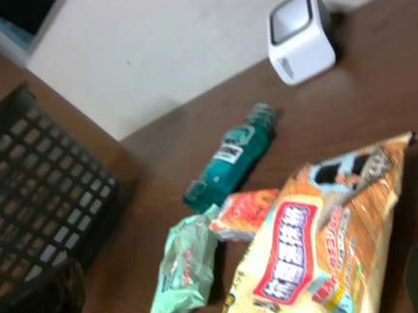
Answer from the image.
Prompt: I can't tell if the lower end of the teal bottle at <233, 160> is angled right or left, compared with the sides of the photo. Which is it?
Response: left

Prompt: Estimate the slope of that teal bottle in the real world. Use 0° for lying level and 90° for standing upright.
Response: 4 degrees

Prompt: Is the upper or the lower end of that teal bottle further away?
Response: upper

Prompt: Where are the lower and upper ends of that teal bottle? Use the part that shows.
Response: <194, 210> and <273, 110>

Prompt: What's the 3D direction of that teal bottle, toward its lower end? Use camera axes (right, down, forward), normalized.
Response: (-0.61, 0.74, -0.27)

